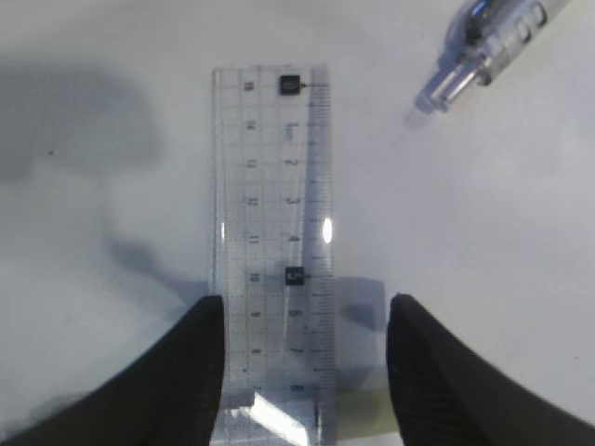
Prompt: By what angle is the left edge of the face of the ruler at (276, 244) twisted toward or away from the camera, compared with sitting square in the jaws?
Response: 1 deg toward the camera.

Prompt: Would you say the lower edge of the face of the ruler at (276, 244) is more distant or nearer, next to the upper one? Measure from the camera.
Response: More distant.

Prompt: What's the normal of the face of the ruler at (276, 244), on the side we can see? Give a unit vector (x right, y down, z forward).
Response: x=0.01, y=0.18, z=-0.98

